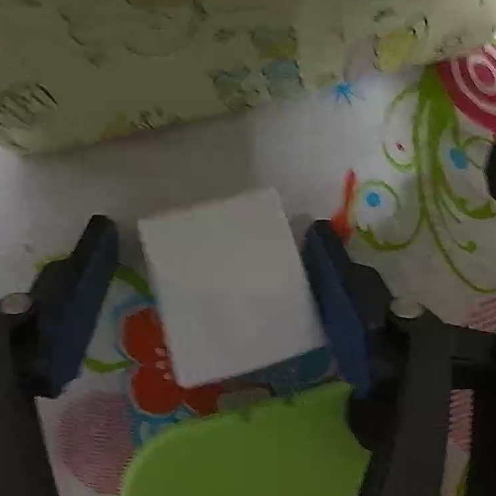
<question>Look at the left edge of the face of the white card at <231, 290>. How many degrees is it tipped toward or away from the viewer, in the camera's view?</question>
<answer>4° toward the viewer</answer>
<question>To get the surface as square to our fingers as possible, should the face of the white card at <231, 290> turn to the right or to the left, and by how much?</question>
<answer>0°</answer>
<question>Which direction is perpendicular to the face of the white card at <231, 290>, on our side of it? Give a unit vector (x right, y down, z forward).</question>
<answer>(0.10, -0.14, -0.98)</answer>
